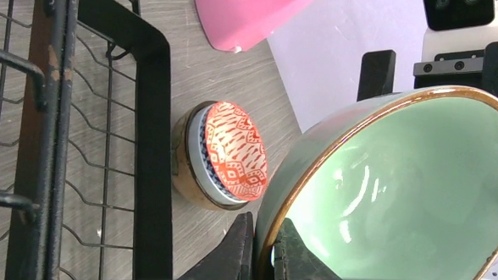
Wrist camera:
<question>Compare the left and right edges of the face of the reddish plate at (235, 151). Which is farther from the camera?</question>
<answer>Right.</answer>
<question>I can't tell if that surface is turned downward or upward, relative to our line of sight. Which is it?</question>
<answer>Up.</answer>
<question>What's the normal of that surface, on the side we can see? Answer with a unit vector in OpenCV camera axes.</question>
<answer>[0.80, -0.31, -0.51]</answer>
